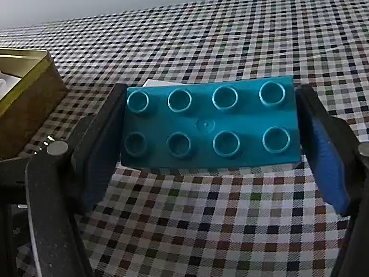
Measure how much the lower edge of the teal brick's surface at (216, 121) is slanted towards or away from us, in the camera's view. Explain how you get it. Normal (right, down, forward): x=-0.26, y=-0.14, z=-0.96
Result: 11° towards
